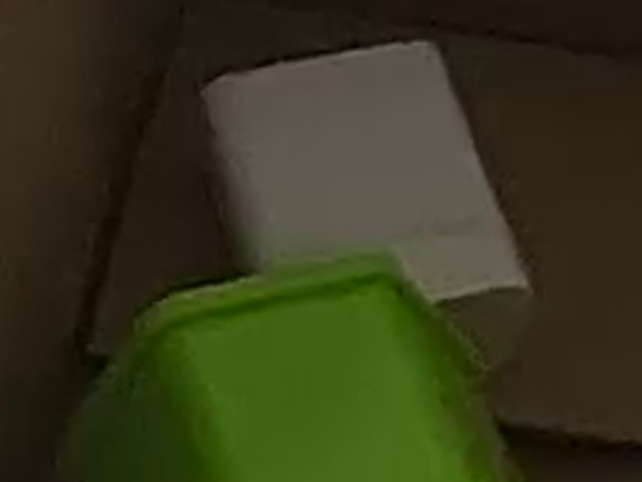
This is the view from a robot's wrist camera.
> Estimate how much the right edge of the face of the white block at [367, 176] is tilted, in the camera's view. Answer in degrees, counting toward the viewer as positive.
-2
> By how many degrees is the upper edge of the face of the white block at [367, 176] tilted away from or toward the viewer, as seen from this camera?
Away by 37 degrees
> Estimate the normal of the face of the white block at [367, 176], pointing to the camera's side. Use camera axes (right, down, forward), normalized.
[0.01, -0.58, -0.82]
